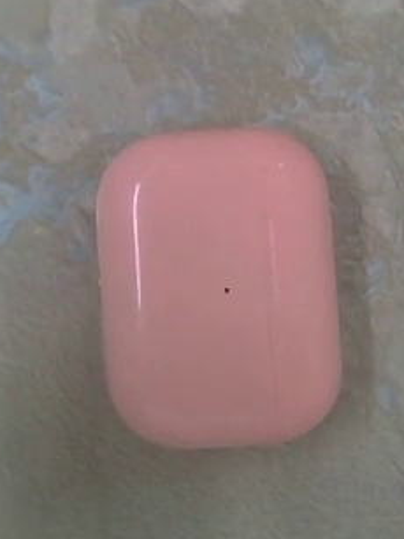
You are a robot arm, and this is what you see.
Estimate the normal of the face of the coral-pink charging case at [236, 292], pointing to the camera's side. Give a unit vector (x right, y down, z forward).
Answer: x=0.11, y=0.05, z=-0.99
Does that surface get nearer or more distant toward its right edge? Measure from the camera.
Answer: More distant
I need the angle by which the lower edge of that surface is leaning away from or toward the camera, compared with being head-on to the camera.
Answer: 5 deg away from the camera
